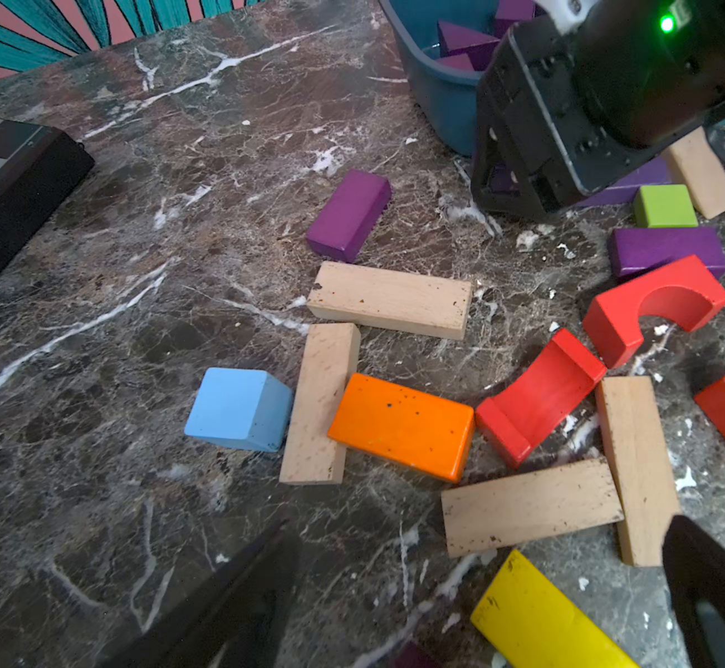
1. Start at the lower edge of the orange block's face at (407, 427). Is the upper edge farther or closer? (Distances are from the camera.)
Farther
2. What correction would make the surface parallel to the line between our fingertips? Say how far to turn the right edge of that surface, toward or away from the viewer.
Turn it 2° away from the viewer
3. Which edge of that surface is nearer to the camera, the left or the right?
The right edge
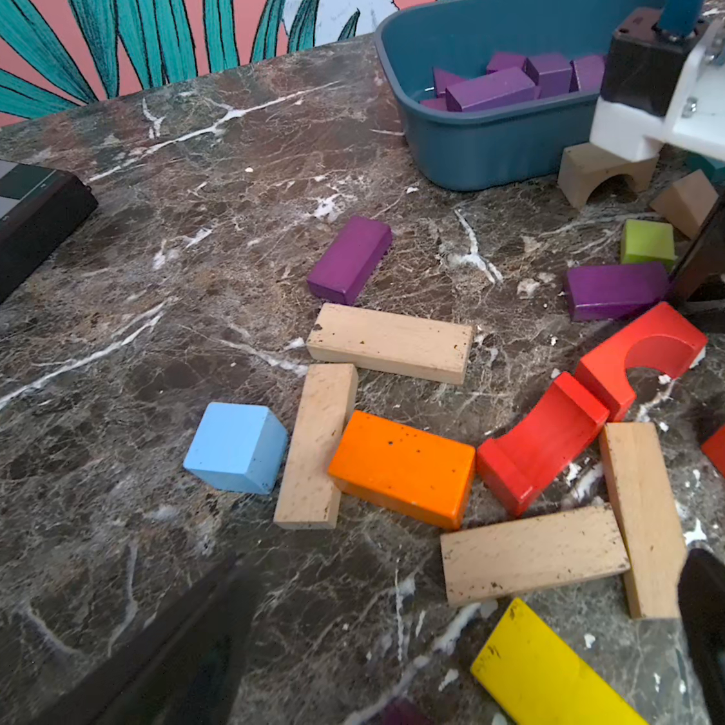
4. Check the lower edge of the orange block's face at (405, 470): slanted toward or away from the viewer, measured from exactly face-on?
Toward the viewer
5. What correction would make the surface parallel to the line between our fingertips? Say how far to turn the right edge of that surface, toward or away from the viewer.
Turn it 2° away from the viewer
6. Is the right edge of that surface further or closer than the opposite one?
Closer
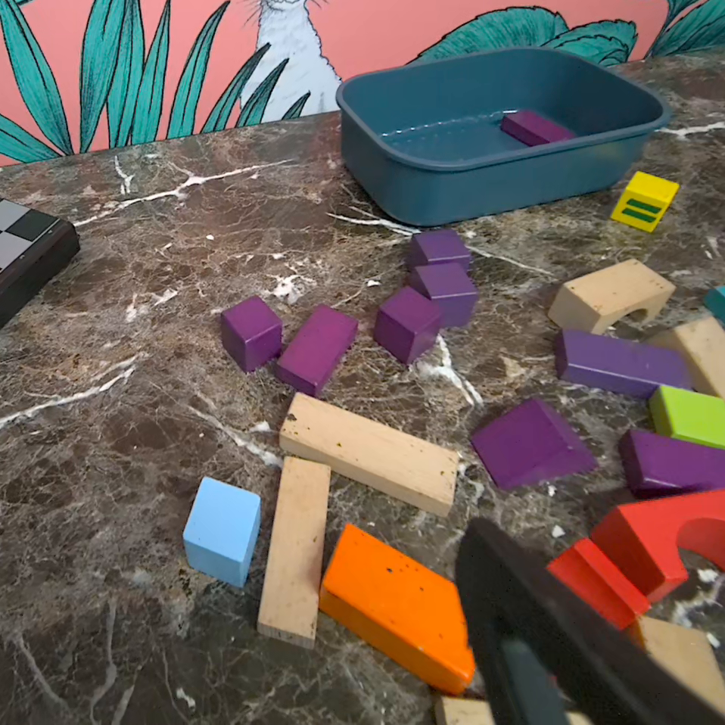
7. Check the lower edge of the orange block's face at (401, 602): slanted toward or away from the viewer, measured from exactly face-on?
Toward the viewer
